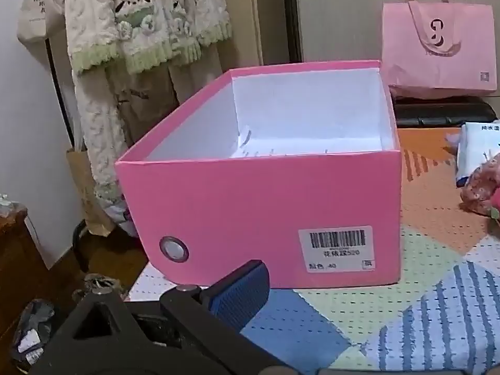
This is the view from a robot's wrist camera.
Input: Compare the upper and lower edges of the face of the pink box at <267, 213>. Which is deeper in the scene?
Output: The lower edge.
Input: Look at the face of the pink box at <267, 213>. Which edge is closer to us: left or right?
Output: The right edge.
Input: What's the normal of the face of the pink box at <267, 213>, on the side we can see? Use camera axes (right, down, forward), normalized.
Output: x=-0.26, y=0.50, z=-0.83
